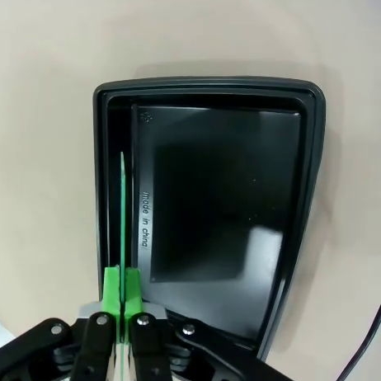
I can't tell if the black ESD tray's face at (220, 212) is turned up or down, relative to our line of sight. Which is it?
Down
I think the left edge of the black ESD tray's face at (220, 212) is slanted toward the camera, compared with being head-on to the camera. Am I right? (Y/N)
N
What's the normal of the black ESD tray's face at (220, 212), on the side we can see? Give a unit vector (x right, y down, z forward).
x=-0.40, y=0.20, z=-0.90
